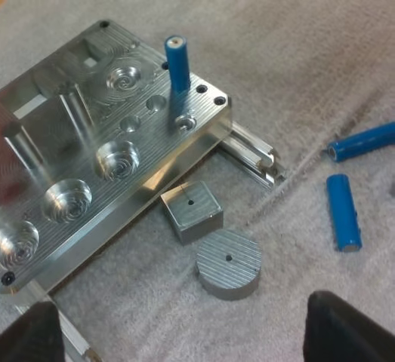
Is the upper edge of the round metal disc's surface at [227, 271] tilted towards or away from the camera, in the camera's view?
away from the camera
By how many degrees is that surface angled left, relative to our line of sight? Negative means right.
1
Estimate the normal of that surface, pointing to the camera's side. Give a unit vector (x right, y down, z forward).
[-0.07, -0.51, -0.85]
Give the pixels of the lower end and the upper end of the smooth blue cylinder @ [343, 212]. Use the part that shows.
[349, 251] and [337, 174]
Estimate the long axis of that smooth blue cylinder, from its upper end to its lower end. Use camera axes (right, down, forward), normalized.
[-0.03, 0.84, -0.54]
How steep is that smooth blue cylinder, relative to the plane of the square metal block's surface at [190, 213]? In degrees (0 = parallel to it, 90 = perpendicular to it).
1°
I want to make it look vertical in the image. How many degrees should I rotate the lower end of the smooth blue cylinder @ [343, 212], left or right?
turn it left by 9°
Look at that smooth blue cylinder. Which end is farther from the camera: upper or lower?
the upper end
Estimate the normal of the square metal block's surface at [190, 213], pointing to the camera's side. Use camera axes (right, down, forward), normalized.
[-0.09, -0.53, -0.84]
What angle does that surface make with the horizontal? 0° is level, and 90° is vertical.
1°
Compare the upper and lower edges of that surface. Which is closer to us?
the lower edge
